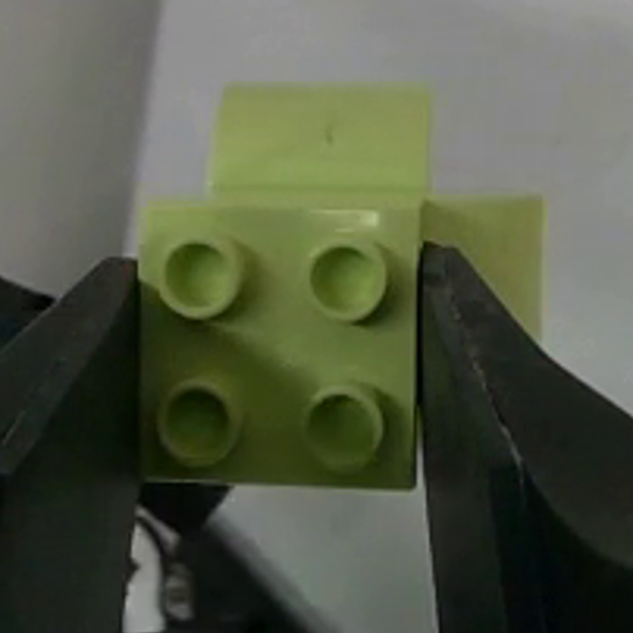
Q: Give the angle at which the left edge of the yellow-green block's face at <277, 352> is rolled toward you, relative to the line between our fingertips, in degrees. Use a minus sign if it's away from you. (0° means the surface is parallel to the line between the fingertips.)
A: -6
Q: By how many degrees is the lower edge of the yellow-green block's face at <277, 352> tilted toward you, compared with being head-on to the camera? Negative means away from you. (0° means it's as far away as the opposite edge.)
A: -4
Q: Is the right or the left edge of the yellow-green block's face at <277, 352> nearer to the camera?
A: Right.
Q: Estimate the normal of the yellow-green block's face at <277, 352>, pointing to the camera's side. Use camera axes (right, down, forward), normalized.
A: [-0.12, 0.04, -0.99]
